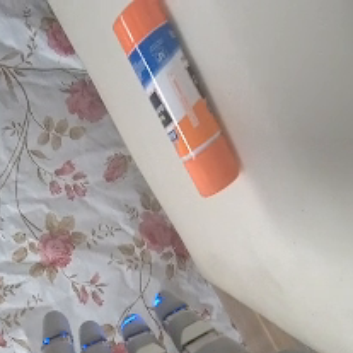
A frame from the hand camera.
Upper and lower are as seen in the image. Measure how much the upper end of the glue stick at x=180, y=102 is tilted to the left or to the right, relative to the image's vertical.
26° left

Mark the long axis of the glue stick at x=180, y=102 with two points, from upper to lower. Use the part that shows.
x=131, y=2 and x=222, y=188

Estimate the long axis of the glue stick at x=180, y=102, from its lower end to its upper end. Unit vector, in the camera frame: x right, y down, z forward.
[-0.51, -0.85, -0.11]

